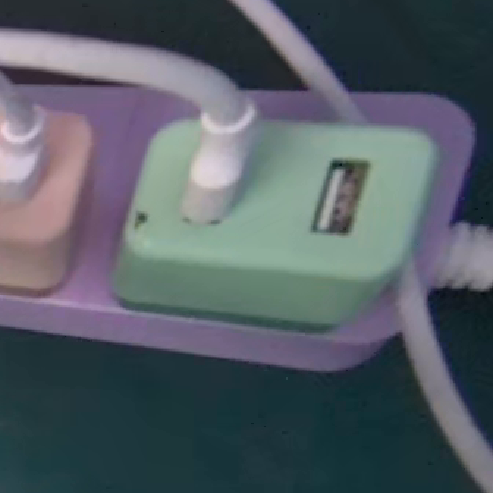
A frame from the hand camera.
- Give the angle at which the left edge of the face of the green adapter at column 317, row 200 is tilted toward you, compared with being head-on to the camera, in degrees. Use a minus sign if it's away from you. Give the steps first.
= Normal (right, down, forward): x=0.13, y=-0.14, z=-0.98
Result: 10
